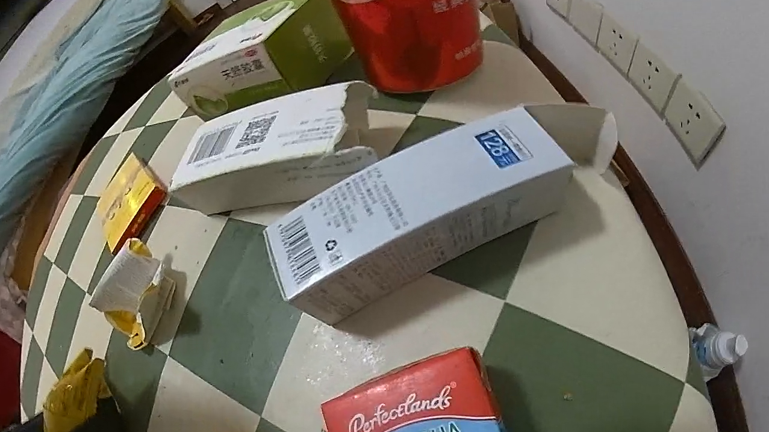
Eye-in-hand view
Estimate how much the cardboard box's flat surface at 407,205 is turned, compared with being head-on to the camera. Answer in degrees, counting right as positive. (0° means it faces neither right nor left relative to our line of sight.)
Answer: -13
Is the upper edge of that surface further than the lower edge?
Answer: Yes
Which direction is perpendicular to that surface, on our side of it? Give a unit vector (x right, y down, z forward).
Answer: (-0.26, -0.47, -0.84)
